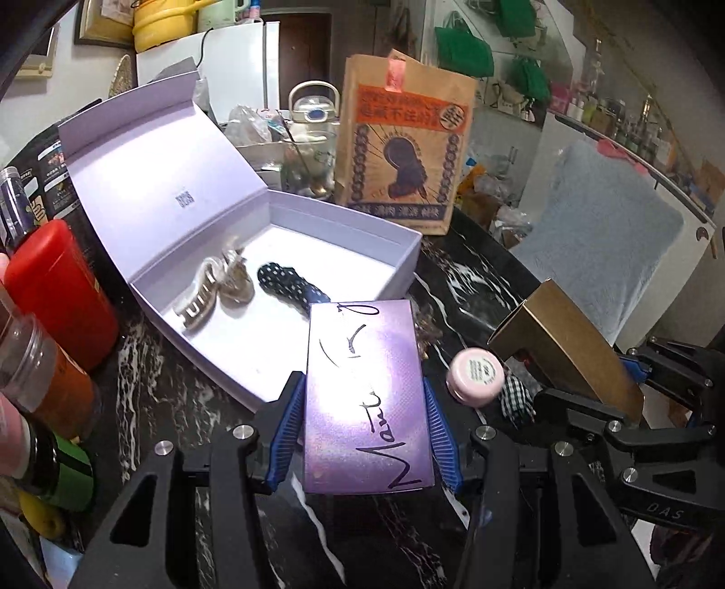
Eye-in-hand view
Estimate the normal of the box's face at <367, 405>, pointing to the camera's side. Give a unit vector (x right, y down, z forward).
[0.03, -0.61, -0.79]
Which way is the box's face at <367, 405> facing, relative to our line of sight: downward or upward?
up
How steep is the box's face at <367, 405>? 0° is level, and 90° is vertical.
7°
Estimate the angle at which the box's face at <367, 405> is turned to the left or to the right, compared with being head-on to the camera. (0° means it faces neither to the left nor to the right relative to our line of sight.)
2° right
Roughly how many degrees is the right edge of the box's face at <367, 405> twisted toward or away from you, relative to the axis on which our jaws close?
0°
